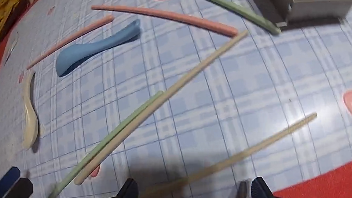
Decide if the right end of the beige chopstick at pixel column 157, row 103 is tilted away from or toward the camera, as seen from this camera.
toward
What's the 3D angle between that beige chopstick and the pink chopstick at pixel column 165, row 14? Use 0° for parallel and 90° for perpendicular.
66 degrees
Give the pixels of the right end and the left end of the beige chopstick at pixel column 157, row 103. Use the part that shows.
column 247, row 31 and column 75, row 184
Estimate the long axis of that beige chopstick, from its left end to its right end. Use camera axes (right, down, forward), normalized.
(0.76, -0.65, -0.08)
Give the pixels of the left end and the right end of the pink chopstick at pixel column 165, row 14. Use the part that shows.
column 91, row 7 and column 237, row 33
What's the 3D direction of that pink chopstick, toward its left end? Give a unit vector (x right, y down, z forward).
(-0.81, -0.39, 0.43)
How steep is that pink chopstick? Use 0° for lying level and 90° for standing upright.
1 degree
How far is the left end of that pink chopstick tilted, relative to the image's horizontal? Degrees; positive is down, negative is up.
-10
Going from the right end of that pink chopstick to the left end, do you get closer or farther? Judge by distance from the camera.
farther
